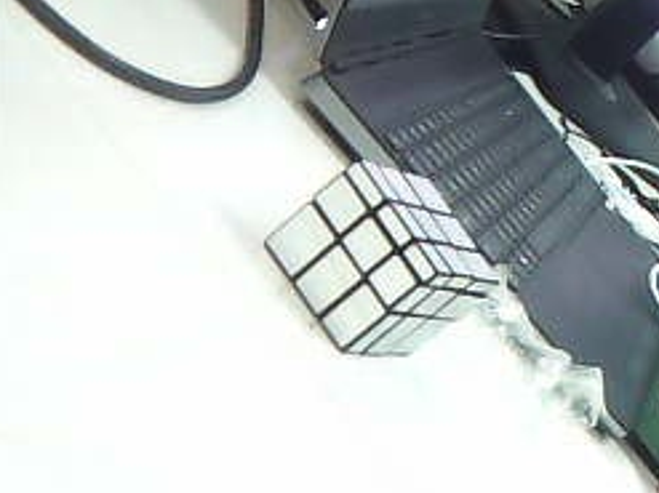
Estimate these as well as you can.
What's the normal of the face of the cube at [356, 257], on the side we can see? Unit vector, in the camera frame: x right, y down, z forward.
(-0.56, -0.12, -0.82)
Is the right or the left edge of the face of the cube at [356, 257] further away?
Left
